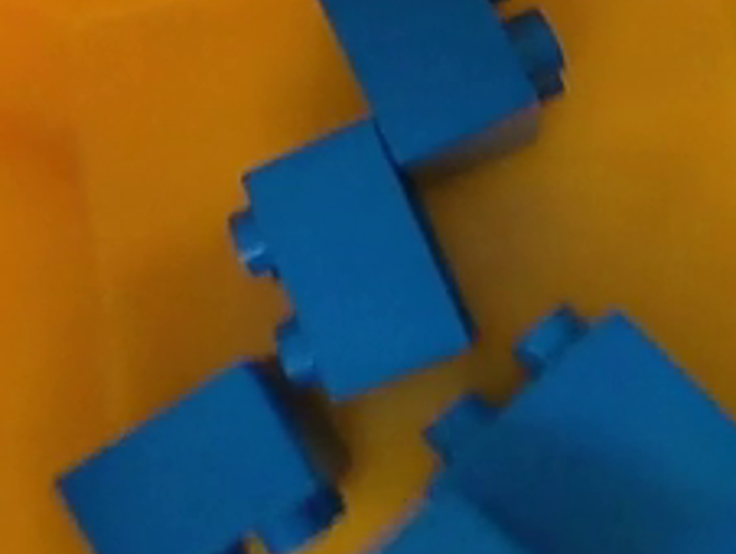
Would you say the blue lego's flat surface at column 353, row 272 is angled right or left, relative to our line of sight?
left
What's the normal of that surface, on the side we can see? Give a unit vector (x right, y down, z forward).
[-0.18, -0.04, -0.98]
